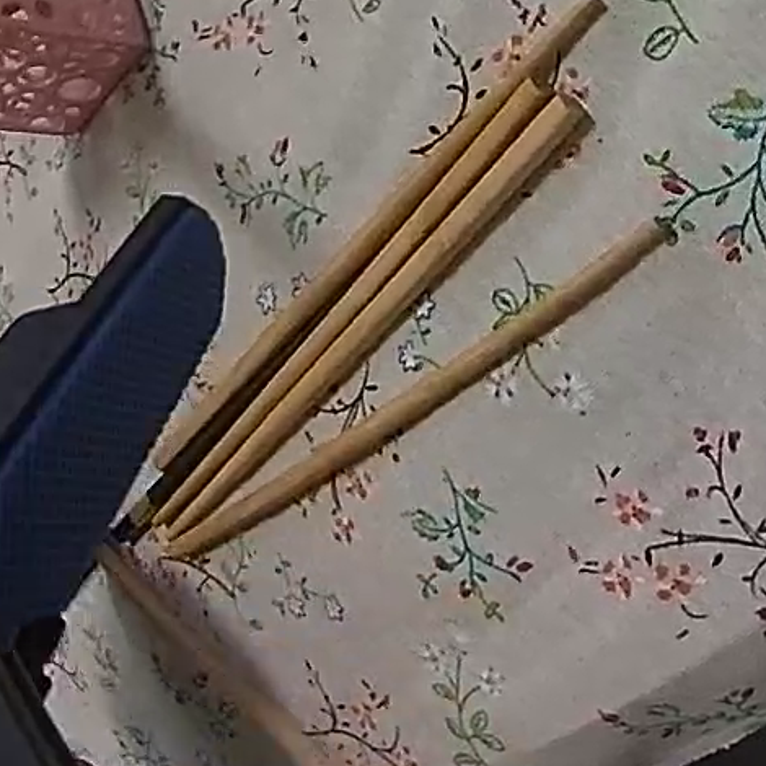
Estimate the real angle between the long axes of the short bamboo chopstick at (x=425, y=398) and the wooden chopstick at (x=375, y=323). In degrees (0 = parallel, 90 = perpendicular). 9°
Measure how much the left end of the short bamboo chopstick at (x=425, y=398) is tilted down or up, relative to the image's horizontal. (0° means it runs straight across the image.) 34° down
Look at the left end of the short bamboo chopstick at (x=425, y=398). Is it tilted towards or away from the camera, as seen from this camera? away from the camera
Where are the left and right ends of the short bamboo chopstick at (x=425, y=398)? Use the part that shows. (x=179, y=554) and (x=665, y=226)
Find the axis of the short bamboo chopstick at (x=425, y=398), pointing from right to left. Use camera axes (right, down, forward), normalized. [-0.58, 0.43, 0.69]
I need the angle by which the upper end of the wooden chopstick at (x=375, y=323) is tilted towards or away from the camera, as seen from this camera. 40° towards the camera
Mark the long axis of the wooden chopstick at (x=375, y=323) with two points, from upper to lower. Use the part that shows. (x=576, y=103) and (x=173, y=535)
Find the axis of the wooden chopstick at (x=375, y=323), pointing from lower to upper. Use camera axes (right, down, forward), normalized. [0.54, -0.56, -0.62]
